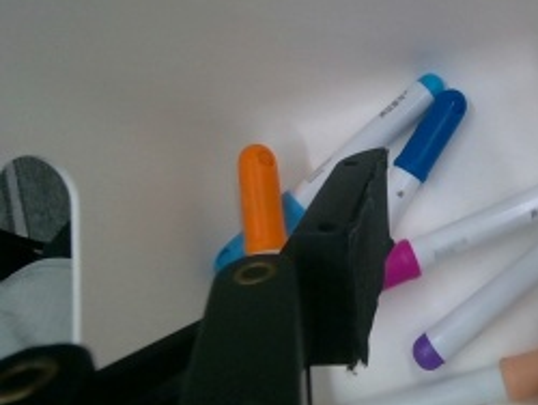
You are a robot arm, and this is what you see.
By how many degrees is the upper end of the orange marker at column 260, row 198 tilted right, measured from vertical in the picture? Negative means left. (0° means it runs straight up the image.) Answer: -6
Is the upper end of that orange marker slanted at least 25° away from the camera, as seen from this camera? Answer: no
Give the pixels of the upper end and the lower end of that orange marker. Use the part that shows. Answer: column 255, row 145 and column 266, row 252
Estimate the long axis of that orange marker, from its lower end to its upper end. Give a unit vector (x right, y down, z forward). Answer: (-0.12, -0.96, 0.27)
